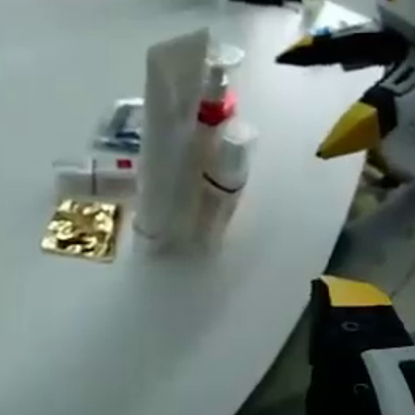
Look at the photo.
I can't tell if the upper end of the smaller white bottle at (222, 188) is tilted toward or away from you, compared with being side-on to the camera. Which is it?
Toward
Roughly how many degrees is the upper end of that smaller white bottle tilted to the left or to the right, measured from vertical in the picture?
Right by 17°
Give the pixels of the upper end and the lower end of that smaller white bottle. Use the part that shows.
(240, 124) and (201, 251)
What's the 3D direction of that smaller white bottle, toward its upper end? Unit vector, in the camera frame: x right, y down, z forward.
[0.20, -0.68, -0.71]
